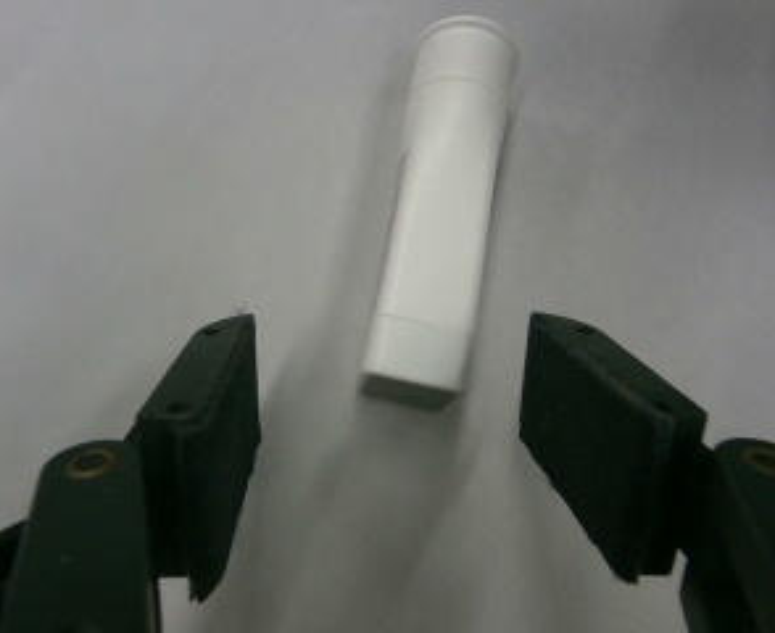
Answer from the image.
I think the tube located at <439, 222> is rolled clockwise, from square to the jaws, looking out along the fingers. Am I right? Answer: Yes.
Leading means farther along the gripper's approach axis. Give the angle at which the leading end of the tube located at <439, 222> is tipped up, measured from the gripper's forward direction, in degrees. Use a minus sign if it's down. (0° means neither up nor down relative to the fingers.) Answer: 50
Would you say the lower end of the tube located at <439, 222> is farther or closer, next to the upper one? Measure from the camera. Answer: Closer.
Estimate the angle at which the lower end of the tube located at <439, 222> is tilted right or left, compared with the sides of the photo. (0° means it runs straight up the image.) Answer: 10° left.
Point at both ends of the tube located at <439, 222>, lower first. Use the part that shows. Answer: <407, 405> and <474, 16>
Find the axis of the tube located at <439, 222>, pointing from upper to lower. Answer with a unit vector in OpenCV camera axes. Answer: (-0.18, 0.91, -0.38)
